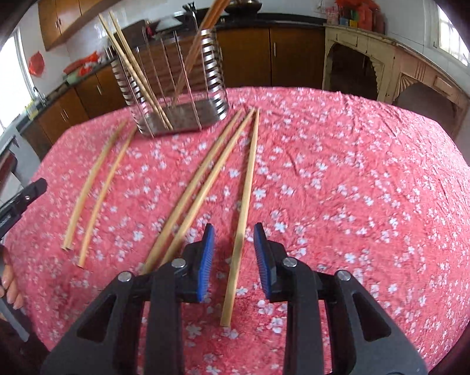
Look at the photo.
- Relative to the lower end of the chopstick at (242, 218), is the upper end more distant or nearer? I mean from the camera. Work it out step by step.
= Ends: upper (258, 109); lower (224, 326)
Axis, lower to upper (right, down, forward): (0.16, -0.79, 0.59)
Result: more distant
